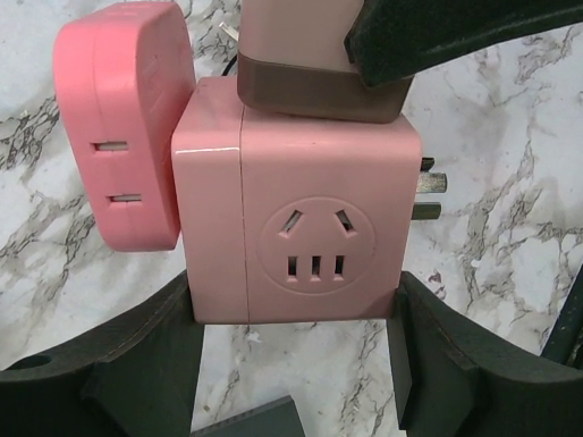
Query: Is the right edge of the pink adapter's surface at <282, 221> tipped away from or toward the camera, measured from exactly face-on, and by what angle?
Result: 2 degrees away
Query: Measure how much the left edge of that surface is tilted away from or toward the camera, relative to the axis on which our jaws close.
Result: 6 degrees toward
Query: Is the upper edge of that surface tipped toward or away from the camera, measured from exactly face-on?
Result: toward
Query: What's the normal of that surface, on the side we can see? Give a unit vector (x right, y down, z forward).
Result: x=0.04, y=0.48, z=-0.88
